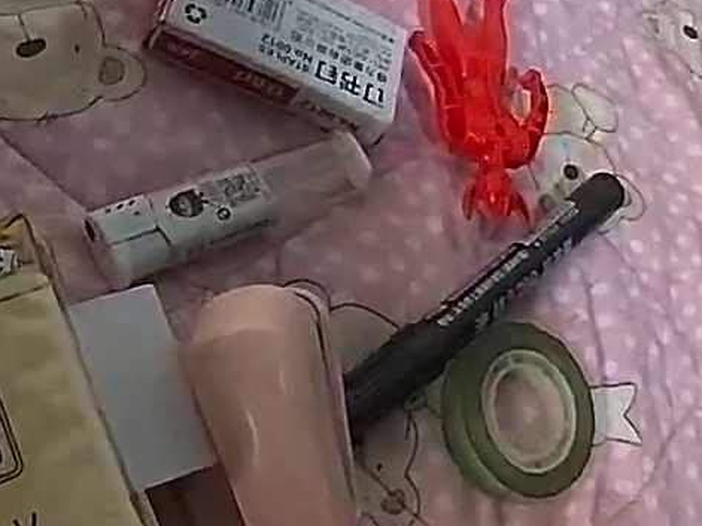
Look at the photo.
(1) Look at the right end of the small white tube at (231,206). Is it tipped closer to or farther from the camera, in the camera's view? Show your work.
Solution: Ends: right (368,158); left (95,257)
Axis, left to right (right, down, forward): [0.71, -0.31, 0.64]
Result: farther
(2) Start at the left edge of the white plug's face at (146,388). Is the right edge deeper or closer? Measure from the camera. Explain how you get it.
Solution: Normal (right, down, forward): [0.50, -0.37, -0.79]
Result: deeper
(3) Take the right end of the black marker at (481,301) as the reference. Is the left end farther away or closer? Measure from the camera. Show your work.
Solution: Ends: left (338,420); right (618,178)
Axis, right to left (right, down, forward): [-0.68, 0.49, -0.55]
Result: closer
